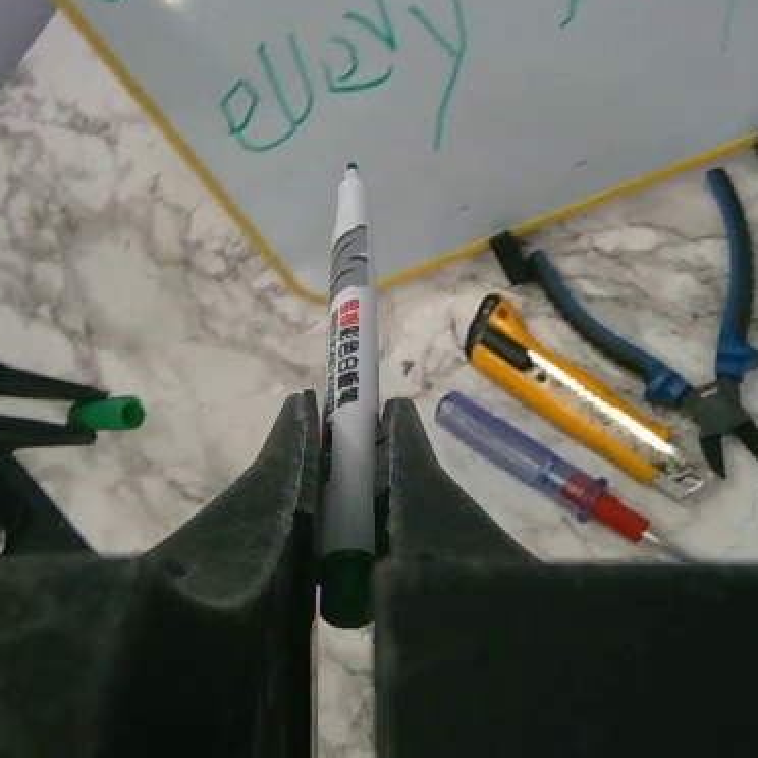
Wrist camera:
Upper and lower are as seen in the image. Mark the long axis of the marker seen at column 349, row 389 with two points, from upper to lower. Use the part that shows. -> column 353, row 164 and column 346, row 626
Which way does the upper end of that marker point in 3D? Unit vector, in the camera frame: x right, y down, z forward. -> (-0.02, -0.65, 0.76)
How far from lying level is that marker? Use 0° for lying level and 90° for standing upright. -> 29°
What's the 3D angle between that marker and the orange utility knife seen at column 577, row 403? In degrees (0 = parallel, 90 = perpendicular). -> 42°
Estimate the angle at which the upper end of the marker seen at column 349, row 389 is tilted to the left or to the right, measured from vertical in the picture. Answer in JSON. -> {"direction": "right", "degrees": 1}
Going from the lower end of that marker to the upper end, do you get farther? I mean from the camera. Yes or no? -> yes
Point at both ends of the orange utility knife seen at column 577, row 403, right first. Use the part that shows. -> column 696, row 492 and column 467, row 321
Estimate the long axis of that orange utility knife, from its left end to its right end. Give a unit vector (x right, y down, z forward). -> (0.67, 0.58, -0.47)
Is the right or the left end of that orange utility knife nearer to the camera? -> right
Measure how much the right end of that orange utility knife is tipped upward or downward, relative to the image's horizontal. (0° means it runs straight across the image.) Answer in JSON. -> {"direction": "down", "degrees": 37}
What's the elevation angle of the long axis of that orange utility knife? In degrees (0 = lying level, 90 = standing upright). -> 2°
